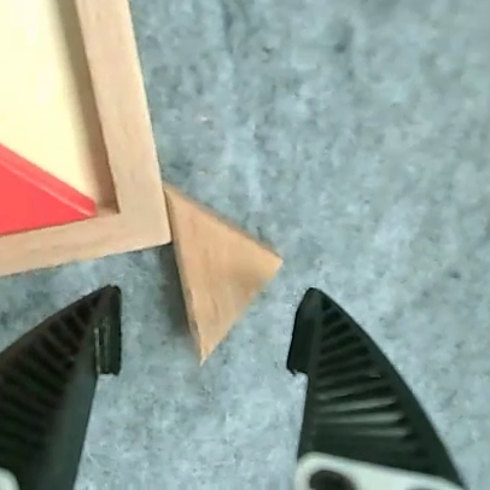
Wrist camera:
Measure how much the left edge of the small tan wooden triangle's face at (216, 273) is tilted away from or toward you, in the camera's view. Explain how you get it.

Normal (right, down, forward): (0.32, 0.37, -0.87)
Result: 18° toward me

